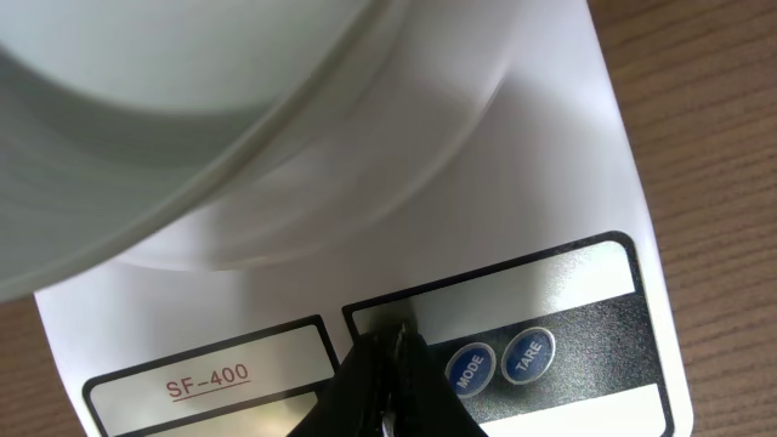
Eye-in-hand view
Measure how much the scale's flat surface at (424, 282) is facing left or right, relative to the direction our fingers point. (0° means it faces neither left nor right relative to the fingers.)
left by 4 deg

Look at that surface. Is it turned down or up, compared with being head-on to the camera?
down

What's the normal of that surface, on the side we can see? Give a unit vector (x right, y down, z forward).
(-0.07, 0.13, -0.99)

